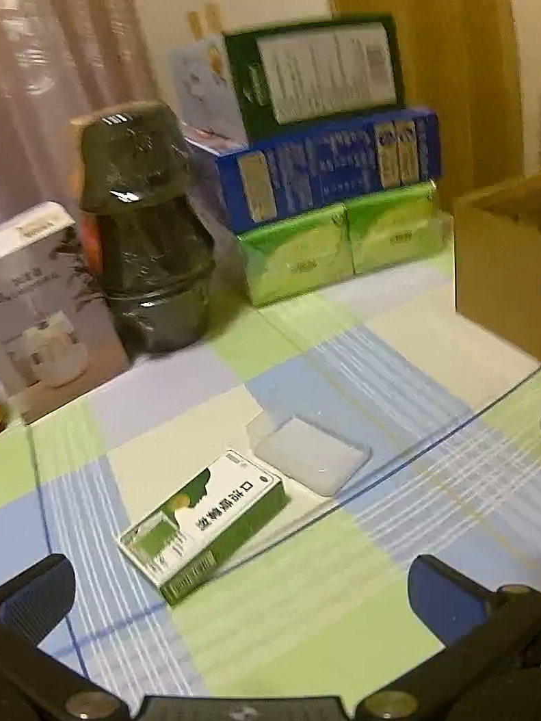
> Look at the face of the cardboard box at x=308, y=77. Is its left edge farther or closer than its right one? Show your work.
Normal (right, down, forward): x=0.38, y=0.48, z=-0.79
Result: Closer.
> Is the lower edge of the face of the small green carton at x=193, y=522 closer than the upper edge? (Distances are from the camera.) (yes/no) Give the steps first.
Normal (right, down, forward): x=-0.16, y=-0.79, z=-0.60
Result: Yes.
